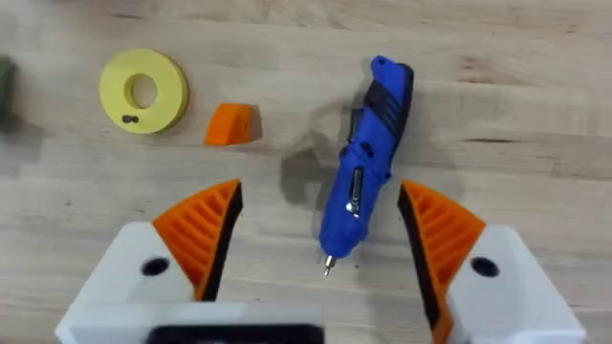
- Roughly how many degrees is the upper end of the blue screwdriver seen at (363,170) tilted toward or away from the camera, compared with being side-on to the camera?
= 3 deg toward the camera
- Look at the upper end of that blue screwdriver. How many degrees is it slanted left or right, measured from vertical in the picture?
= 20 deg right
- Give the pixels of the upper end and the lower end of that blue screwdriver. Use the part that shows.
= (402,62) and (325,275)
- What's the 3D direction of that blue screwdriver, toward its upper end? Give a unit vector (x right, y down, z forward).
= (0.32, -0.94, -0.11)
